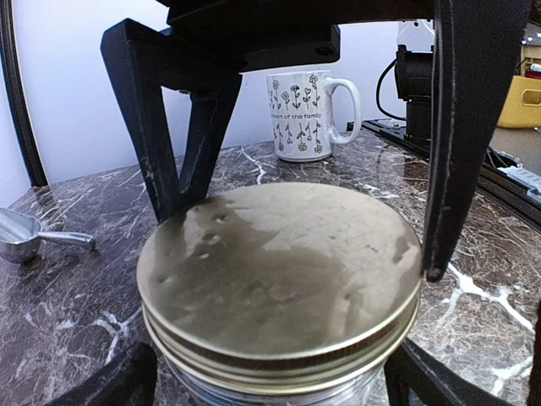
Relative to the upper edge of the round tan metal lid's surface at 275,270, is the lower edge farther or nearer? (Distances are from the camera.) nearer
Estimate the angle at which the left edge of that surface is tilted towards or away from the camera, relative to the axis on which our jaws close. away by 4 deg
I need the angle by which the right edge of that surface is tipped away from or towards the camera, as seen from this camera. towards by 7 deg
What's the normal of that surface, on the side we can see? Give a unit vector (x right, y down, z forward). (-0.09, -0.89, -0.44)
